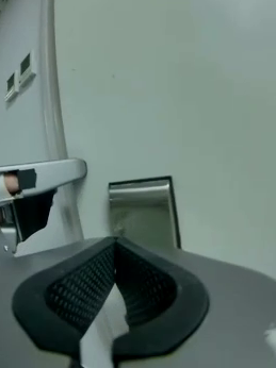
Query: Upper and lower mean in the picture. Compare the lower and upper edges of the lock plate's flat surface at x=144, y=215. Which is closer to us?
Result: The upper edge
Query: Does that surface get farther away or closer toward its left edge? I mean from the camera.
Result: Farther away
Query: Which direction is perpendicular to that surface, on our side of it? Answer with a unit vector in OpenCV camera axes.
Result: x=-0.35, y=0.15, z=-0.93
